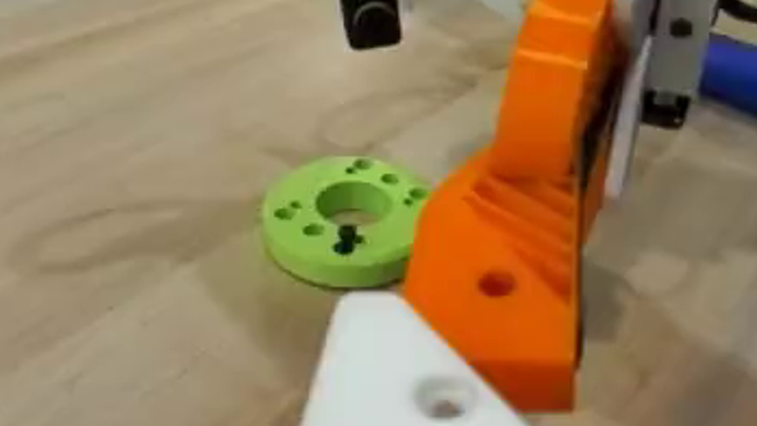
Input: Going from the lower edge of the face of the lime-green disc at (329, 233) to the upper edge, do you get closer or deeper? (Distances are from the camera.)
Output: deeper
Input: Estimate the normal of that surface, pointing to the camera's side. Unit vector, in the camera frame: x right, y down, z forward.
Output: [0.02, -0.77, -0.64]
